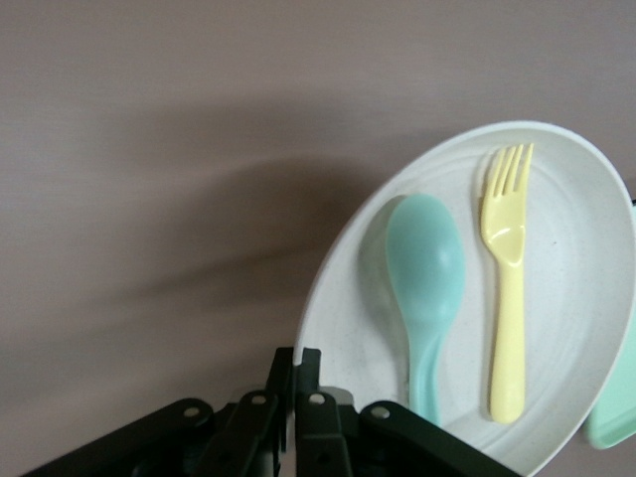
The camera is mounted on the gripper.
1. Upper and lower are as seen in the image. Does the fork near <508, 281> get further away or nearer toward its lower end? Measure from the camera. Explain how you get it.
Ends: lower <511, 425>; upper <504, 146>
Axis, upper to lower (right, down, forward): x=0.19, y=0.93, z=0.32
Result: further away
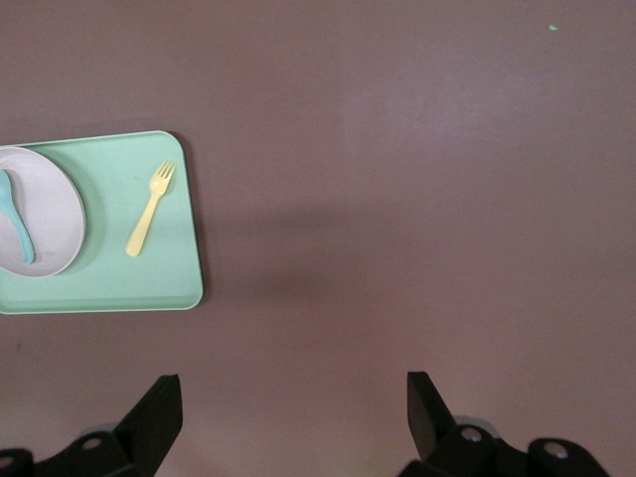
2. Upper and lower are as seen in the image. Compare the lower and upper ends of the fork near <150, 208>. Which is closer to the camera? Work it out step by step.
Ends: upper <168, 161>; lower <131, 256>
Axis, lower to upper (right, down, forward): x=0.47, y=-0.84, z=-0.28
Result: upper
